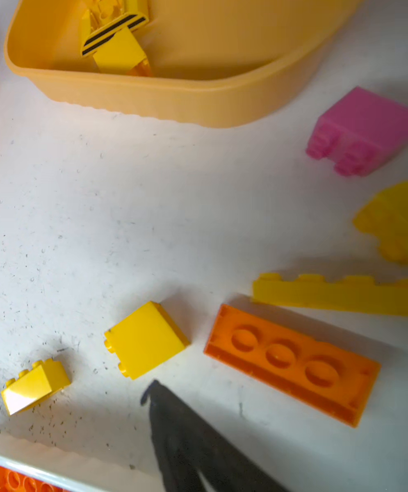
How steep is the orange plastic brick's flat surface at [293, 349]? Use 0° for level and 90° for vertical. 5 degrees
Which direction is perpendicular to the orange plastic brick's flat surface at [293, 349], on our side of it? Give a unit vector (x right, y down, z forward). [-0.14, -0.19, -0.97]
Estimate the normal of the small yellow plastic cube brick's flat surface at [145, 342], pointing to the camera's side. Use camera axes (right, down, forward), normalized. [-0.05, -0.19, -0.98]
